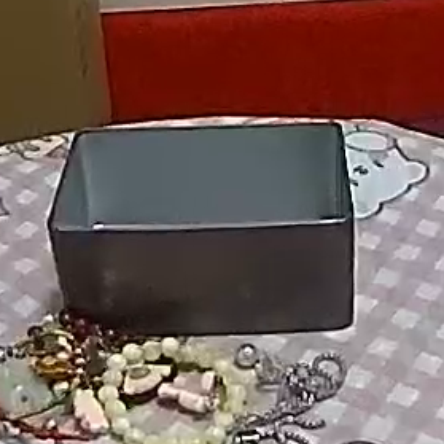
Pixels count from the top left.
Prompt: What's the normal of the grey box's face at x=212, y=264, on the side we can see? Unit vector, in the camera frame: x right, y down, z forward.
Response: (-0.02, 0.57, -0.82)

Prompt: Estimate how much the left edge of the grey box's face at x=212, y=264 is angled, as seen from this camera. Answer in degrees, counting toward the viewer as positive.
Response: -2

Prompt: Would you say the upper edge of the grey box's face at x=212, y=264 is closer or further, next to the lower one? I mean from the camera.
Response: Closer.

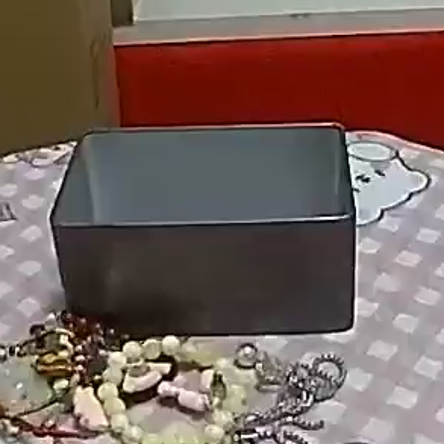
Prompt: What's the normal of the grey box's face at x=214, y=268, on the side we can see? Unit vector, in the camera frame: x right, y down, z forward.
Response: (-0.04, 0.54, -0.84)

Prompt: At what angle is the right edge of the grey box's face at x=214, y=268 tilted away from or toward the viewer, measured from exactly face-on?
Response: 3° toward.

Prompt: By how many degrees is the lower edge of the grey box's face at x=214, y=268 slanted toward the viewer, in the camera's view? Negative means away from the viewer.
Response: -36

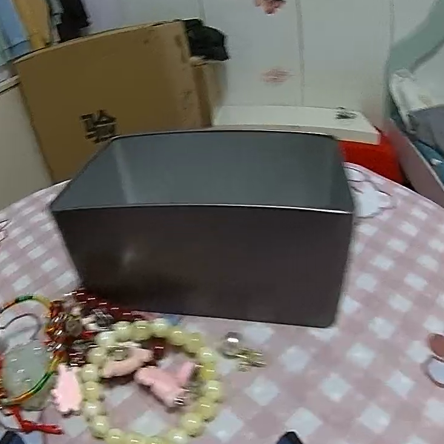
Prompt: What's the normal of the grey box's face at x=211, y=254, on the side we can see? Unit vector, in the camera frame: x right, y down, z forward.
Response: (-0.15, 0.55, -0.82)

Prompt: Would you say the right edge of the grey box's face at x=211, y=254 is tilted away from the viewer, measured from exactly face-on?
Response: No.

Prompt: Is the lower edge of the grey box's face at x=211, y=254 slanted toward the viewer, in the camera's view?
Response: No.

